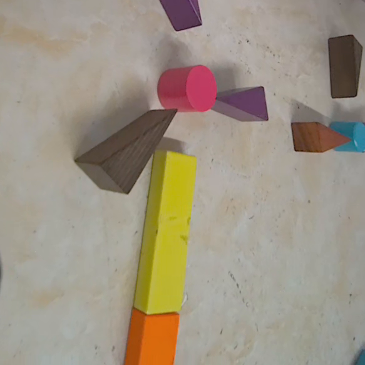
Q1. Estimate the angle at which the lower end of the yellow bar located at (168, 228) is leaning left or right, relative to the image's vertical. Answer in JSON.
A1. {"direction": "left", "degrees": 6}

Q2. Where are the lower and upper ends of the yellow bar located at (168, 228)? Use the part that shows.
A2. (159, 316) and (175, 152)

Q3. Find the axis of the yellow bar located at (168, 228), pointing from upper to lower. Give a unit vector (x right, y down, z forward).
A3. [-0.11, 0.99, 0.02]

